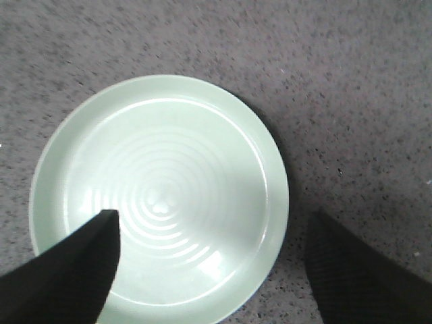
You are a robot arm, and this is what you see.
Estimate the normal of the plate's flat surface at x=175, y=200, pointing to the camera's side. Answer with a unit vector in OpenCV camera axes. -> x=-0.06, y=-0.12, z=-0.99
